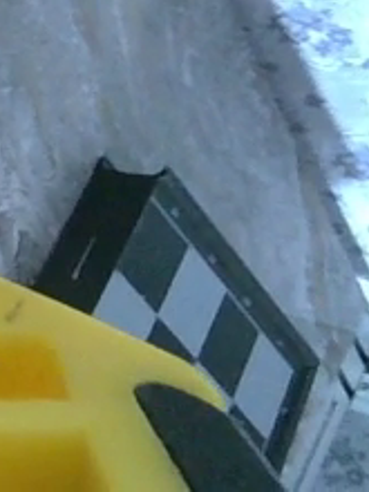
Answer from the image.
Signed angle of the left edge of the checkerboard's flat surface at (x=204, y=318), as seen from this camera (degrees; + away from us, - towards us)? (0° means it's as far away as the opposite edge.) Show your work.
Normal (right, down, forward): (0.80, 0.15, -0.58)
Result: -56
